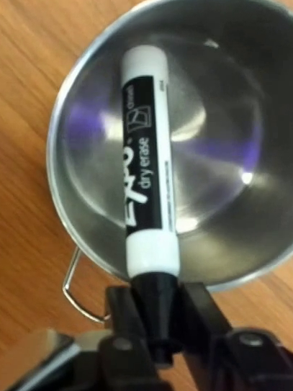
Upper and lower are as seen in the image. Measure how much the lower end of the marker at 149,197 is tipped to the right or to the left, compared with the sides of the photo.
Right by 3°.

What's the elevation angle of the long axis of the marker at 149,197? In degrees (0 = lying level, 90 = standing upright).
34°.

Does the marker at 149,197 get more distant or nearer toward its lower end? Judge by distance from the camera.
Nearer.

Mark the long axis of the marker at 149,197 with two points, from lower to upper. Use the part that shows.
157,340 and 141,45

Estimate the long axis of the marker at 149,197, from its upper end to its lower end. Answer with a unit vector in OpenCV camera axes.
(0.05, 0.91, -0.40)

